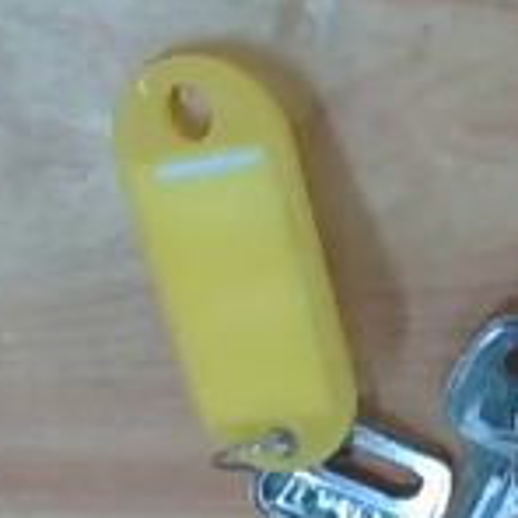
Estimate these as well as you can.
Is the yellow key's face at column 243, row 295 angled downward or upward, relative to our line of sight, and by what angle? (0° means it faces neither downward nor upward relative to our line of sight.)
down by 19 deg
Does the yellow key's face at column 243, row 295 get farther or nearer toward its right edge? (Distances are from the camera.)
nearer
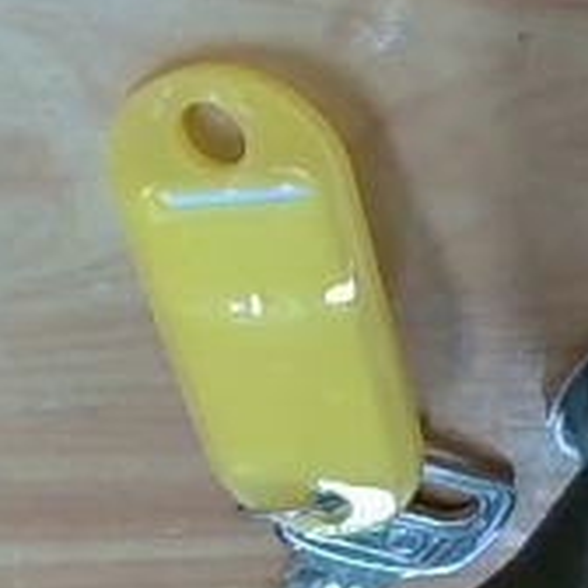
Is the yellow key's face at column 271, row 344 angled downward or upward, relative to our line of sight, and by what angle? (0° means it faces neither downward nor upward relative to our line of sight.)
down by 34 deg
